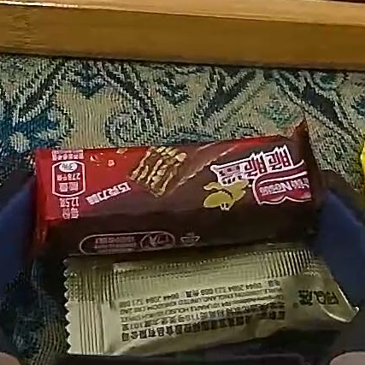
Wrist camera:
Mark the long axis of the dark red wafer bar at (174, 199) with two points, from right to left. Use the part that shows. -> (322, 181) and (25, 211)
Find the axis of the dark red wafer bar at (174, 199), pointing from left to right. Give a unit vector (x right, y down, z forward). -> (0.99, -0.10, 0.14)
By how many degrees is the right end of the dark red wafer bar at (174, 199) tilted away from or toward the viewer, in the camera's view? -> 8° away
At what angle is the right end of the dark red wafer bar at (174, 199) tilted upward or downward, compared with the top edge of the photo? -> 6° up
